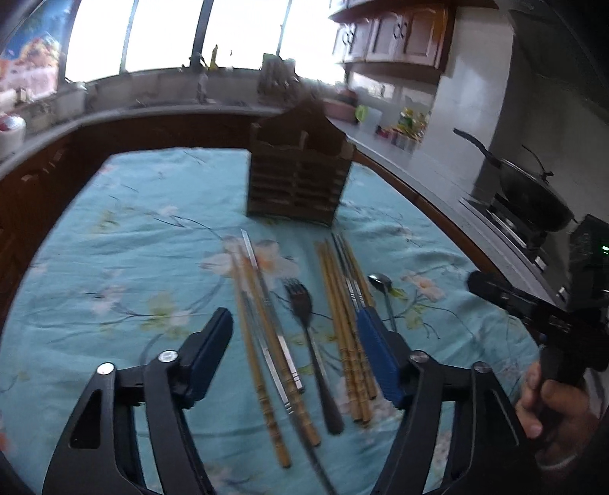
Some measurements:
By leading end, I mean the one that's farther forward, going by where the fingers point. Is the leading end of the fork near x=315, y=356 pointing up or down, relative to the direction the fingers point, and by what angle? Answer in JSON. {"direction": "up", "degrees": 26}
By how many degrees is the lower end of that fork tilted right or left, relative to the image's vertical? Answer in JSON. {"direction": "right", "degrees": 15}
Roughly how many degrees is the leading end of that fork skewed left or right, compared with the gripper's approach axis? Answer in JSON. {"direction": "left", "degrees": 12}
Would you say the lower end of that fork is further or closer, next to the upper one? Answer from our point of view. Closer.
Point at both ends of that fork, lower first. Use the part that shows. x=336, y=434 and x=294, y=276
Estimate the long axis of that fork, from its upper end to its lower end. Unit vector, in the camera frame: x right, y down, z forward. [0.22, 0.64, -0.73]
